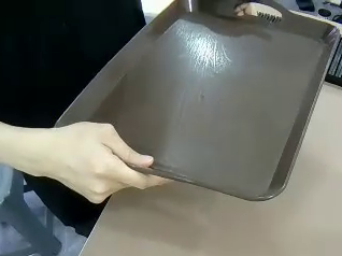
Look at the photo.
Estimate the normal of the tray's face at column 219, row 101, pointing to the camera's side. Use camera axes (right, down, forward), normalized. x=-0.12, y=-0.69, z=-0.72
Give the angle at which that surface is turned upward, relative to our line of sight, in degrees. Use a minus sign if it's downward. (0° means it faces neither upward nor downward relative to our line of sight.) 47
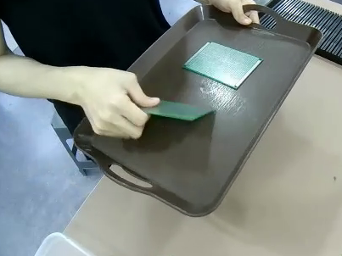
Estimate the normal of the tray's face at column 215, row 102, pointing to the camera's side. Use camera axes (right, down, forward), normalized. x=-0.28, y=-0.58, z=-0.77
